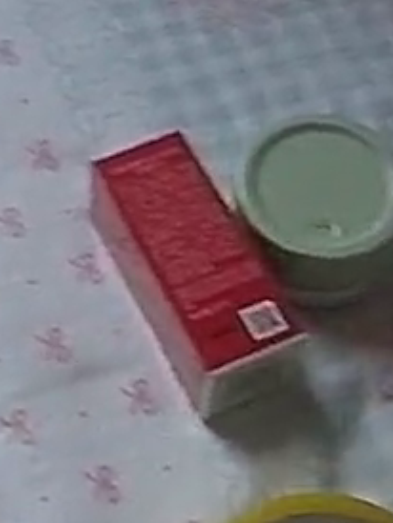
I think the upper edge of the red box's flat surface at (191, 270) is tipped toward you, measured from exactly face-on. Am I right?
no
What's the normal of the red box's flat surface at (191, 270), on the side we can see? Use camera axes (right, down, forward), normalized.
(0.07, -0.51, -0.86)
